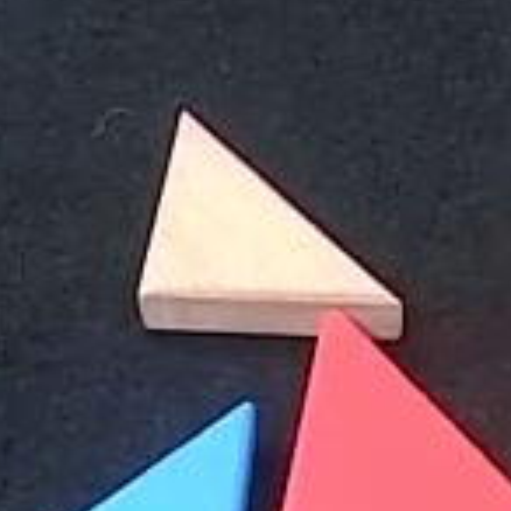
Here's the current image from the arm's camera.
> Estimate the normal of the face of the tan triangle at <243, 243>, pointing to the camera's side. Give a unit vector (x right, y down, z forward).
[-0.11, -0.71, -0.70]
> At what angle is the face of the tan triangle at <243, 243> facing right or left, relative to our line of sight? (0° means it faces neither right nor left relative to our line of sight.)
10° left
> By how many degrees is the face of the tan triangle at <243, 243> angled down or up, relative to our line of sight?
46° up
